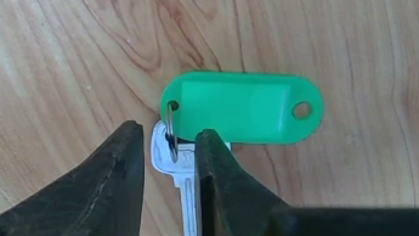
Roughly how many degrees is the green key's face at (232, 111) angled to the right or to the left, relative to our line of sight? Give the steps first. Normal (right, down, forward): [0.01, 0.45, -0.89]
Result: 3° to the right
